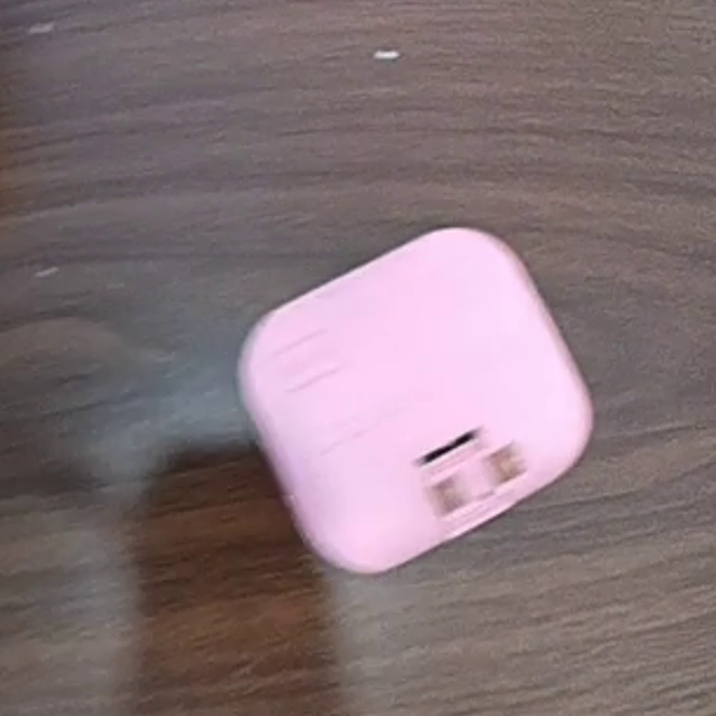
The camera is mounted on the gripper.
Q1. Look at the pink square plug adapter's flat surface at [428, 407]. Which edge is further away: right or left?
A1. the right edge

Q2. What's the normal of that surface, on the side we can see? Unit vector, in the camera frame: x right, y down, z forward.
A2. (0.13, -0.21, -0.97)

